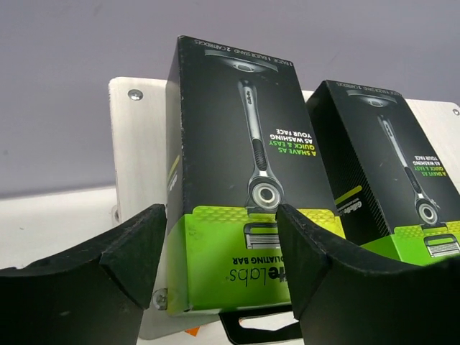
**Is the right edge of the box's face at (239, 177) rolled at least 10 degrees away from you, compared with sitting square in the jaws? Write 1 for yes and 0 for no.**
1

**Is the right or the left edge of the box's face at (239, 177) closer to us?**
Left.

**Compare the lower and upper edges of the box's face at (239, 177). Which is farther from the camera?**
Upper.

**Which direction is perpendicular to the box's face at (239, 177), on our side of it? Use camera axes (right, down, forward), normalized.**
[0.34, -0.49, -0.81]

